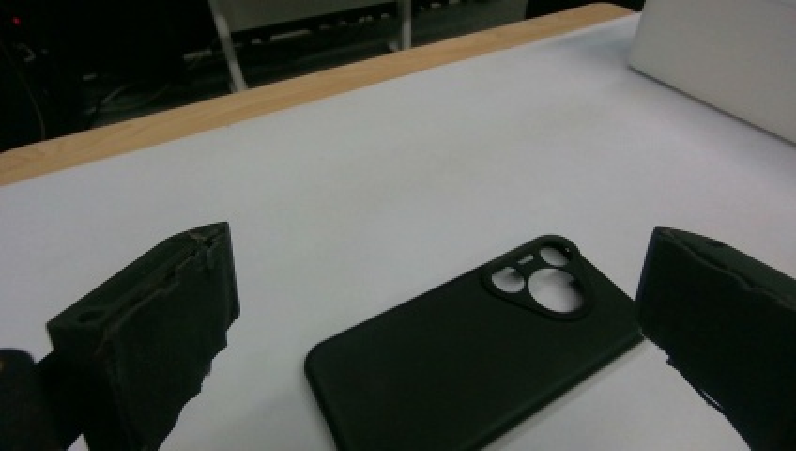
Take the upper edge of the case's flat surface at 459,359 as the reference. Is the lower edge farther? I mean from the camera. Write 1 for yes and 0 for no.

0

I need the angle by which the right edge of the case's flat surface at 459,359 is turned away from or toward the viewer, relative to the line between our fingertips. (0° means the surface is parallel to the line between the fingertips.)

0°

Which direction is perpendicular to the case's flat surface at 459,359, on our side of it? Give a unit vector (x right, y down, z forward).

[0.00, -0.69, -0.72]

